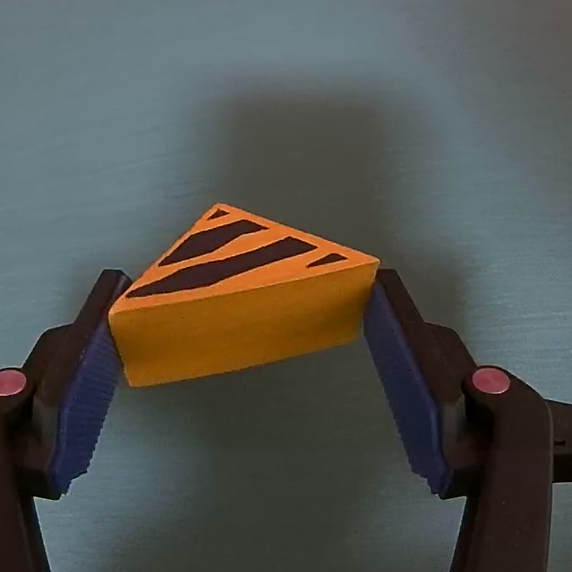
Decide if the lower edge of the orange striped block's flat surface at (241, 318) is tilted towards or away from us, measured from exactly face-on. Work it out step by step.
Normal (right, down, forward): x=0.26, y=0.64, z=-0.72
Result: away

